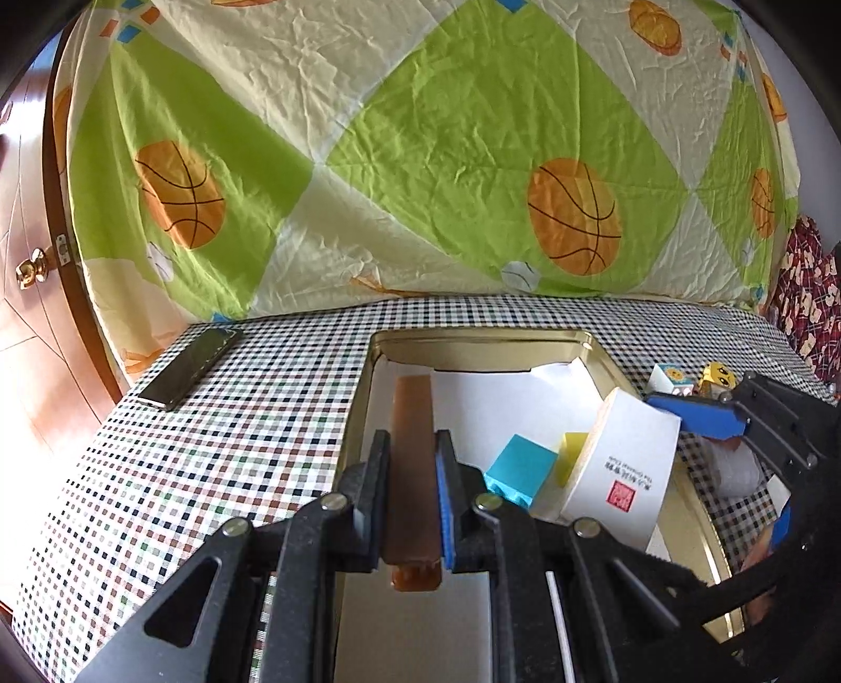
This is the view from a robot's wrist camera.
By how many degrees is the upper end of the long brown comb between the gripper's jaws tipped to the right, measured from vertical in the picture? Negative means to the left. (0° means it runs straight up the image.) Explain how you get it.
Ends: upper (413, 374); lower (411, 566)
Result: 0
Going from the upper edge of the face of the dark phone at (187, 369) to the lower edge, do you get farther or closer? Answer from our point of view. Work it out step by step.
Normal (right, down, forward): [-0.03, -0.84, -0.54]
Result: Closer
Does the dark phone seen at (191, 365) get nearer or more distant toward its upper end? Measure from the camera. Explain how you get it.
Ends: upper (237, 320); lower (148, 414)
Axis, lower to upper (right, down, forward): [0.13, -0.53, 0.83]
Result: More distant
